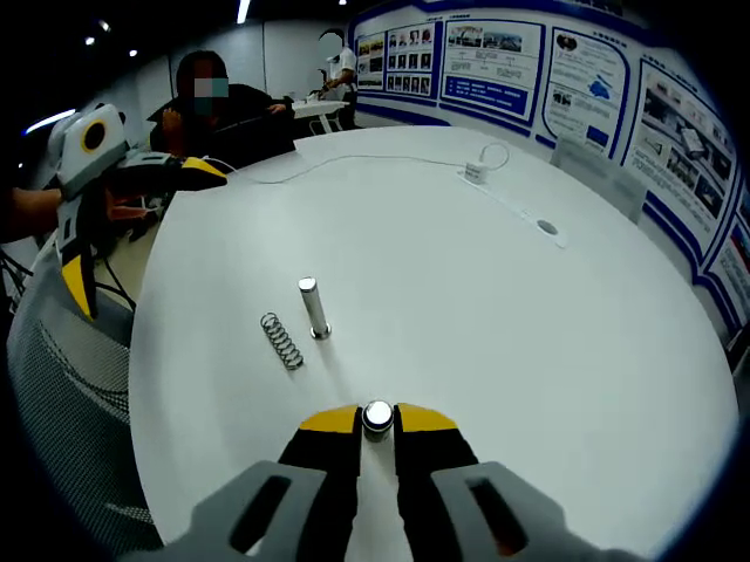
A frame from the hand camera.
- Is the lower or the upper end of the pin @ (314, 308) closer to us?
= Upper.
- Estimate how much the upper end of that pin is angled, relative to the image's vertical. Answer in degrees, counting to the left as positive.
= 16
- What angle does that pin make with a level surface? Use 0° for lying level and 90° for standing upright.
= 90 degrees.
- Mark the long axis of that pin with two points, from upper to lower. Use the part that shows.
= (305, 277) and (323, 338)
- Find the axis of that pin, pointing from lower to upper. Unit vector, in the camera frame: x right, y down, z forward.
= x=0.01, y=-0.70, z=-0.72
